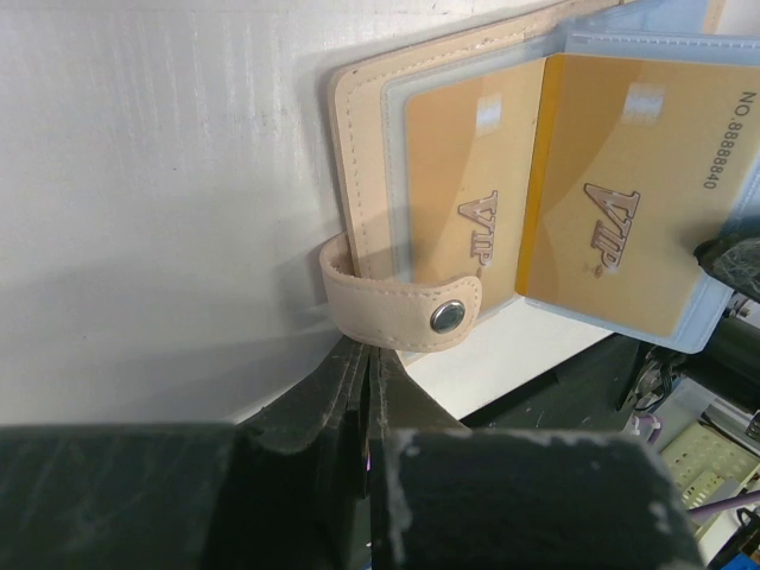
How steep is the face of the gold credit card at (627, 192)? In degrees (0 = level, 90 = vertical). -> 67°
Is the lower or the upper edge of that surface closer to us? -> Upper
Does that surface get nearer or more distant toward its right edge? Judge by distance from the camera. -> Nearer
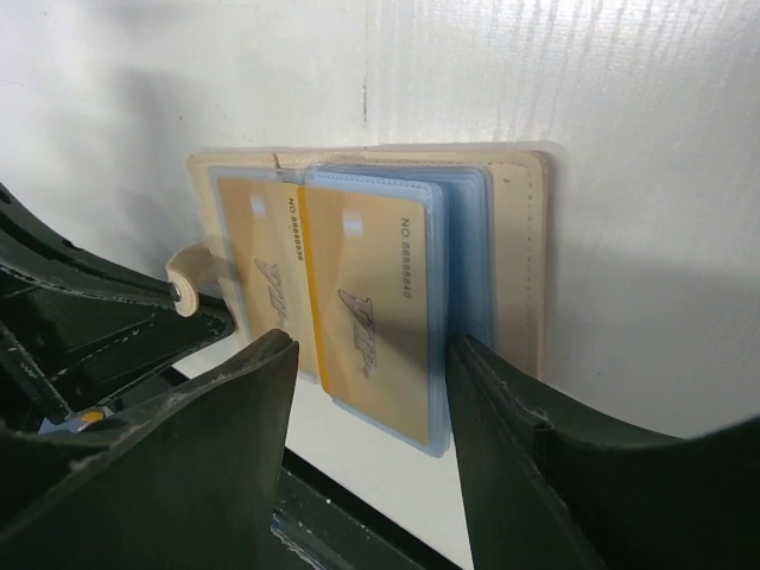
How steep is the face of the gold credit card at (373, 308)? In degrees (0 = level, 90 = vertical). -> 6°
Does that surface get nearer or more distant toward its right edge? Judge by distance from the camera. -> Nearer
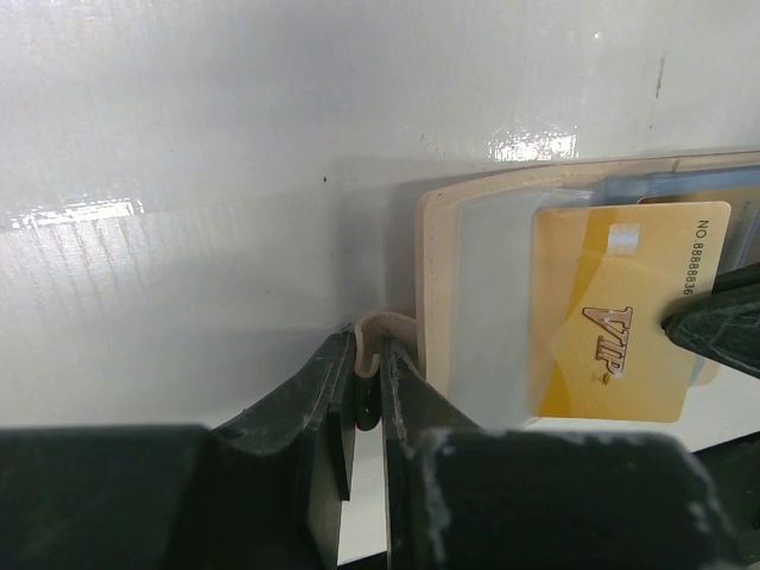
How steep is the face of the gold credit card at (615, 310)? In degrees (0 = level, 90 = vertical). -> 27°
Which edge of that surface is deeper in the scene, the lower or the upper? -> Lower
